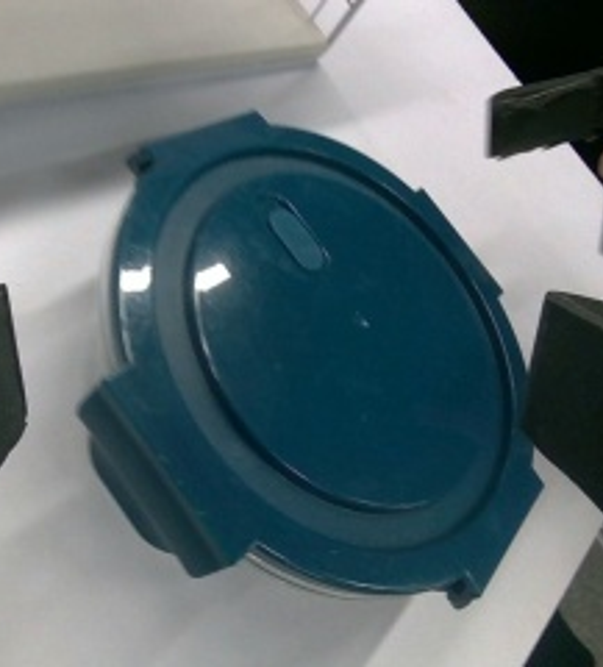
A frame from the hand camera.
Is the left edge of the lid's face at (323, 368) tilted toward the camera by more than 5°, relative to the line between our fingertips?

yes

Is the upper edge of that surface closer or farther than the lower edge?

farther

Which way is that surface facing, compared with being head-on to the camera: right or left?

right

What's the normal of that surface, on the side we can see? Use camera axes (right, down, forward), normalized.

(0.55, -0.41, -0.73)

